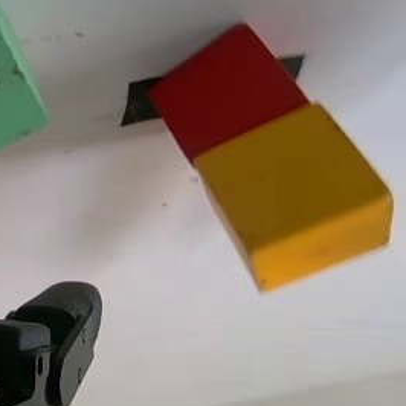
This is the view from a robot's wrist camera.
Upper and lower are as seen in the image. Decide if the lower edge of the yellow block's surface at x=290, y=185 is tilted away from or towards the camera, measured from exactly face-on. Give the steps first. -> Normal (right, down, forward): [-0.17, -0.35, -0.92]
Result: towards
